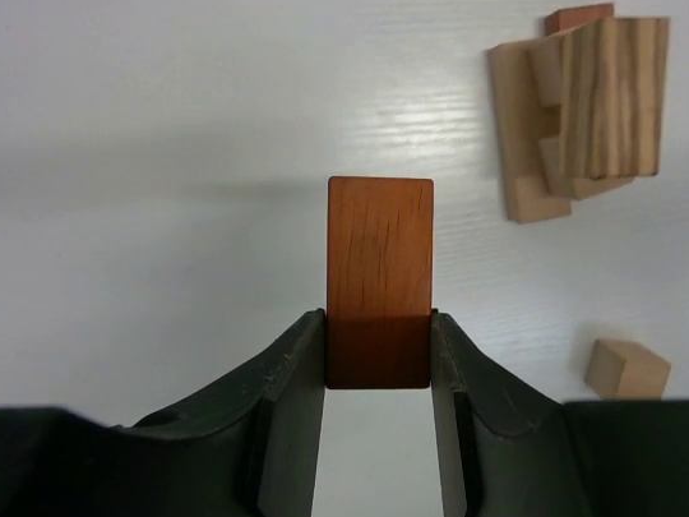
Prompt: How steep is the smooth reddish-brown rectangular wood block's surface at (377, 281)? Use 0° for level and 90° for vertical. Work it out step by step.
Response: Normal (right, down, forward): [-0.04, 0.05, -1.00]
Up: [0.02, 0.21, -0.98]
Result: 10°

